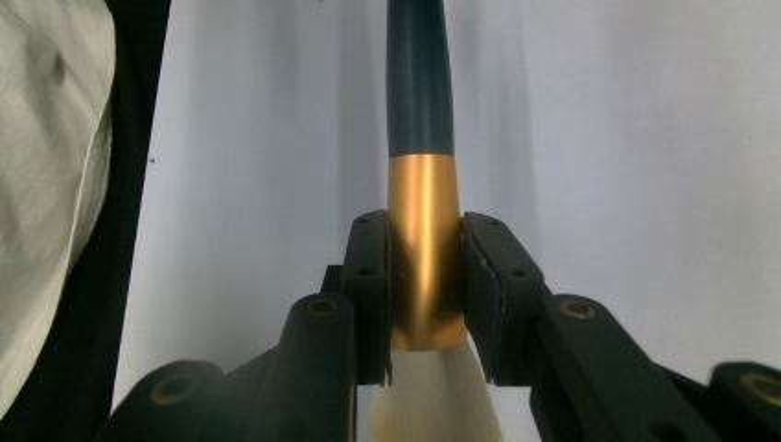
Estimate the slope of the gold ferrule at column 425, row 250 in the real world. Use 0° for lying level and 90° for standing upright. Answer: 8°
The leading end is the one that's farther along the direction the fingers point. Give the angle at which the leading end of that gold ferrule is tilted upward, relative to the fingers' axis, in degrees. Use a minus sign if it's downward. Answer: 71
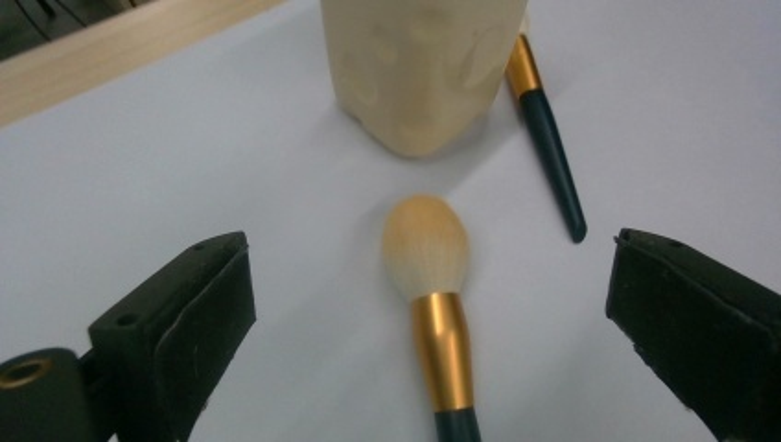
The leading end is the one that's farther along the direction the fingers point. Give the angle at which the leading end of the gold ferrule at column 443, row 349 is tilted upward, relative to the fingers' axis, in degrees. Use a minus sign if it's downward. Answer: 58
